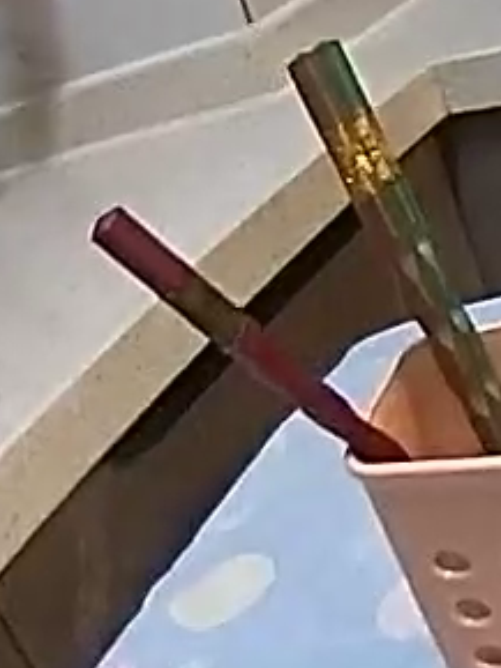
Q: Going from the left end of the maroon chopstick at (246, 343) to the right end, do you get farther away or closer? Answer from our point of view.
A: farther away
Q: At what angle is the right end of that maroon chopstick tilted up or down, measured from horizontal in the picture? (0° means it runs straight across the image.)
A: 40 deg down
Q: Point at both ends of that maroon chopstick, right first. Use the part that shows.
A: (398, 466) and (98, 218)
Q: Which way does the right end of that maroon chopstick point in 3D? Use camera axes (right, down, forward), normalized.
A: [0.72, 0.58, 0.37]
